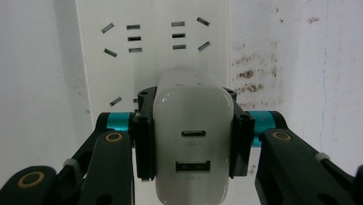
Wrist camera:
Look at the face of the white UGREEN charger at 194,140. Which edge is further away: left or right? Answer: the right edge
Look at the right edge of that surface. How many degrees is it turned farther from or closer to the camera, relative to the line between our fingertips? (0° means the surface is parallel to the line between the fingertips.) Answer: 0 degrees
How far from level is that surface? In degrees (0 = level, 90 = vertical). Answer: 1 degree
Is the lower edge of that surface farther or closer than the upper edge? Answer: farther
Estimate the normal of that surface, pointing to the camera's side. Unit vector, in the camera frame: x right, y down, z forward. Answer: [0.09, 0.22, -0.97]
